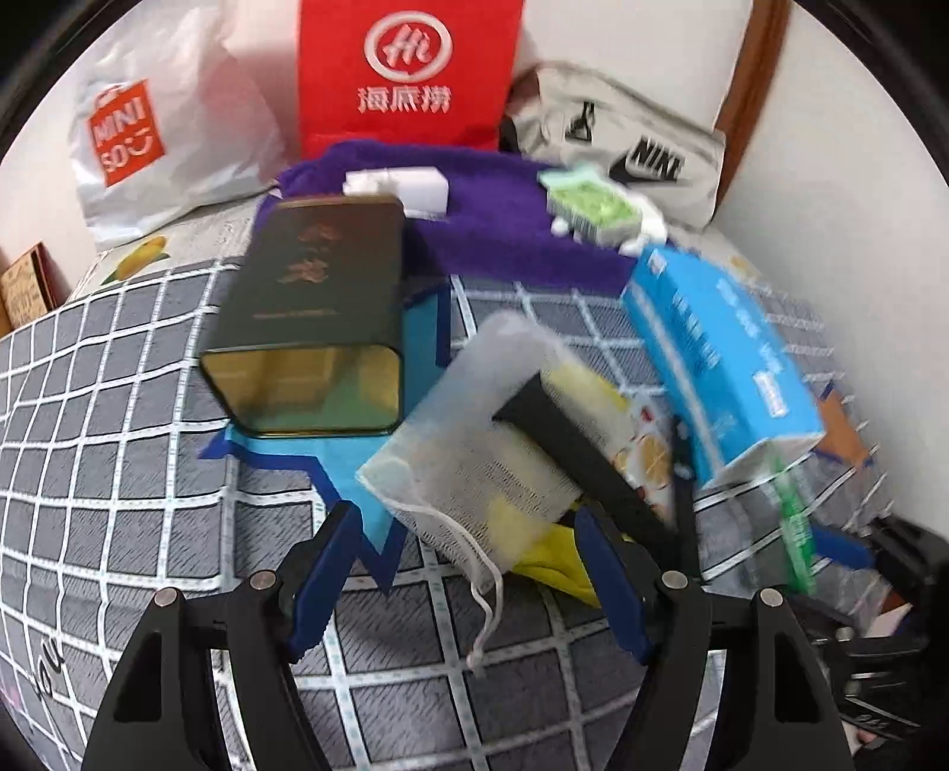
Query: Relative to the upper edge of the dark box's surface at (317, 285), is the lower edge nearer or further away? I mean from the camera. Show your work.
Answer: Normal (right, down, forward): x=0.17, y=-0.58, z=-0.79
Result: nearer
